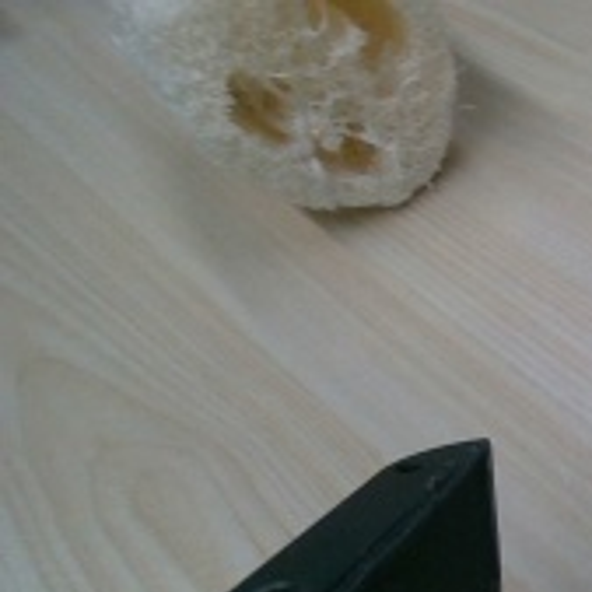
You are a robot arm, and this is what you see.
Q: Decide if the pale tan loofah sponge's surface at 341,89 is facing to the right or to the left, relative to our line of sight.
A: to the right
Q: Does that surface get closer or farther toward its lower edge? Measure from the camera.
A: farther
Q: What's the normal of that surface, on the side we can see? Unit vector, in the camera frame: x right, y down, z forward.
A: [0.18, 0.39, -0.90]
